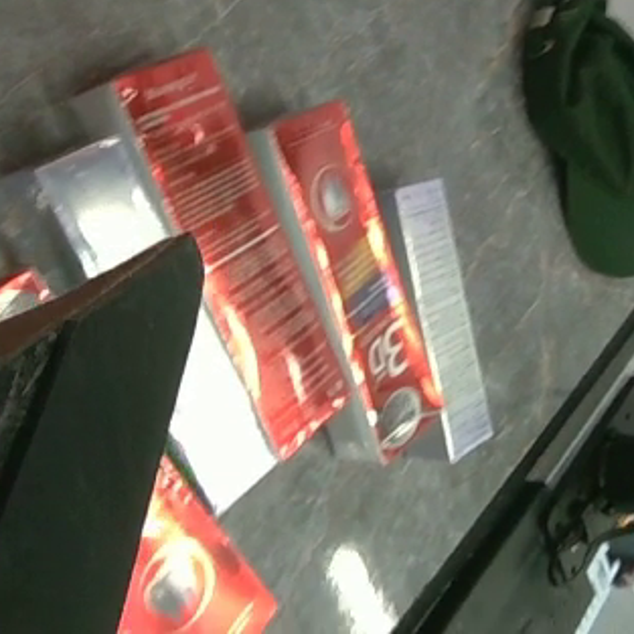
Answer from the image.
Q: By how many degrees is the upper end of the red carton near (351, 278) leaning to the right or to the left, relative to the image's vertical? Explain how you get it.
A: Ends: upper (294, 112); lower (412, 452)
Result: To the left by 19°.
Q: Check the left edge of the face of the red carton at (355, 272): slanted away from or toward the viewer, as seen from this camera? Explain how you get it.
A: Normal (right, down, forward): [0.71, 0.00, -0.71]
Result: Toward the viewer.
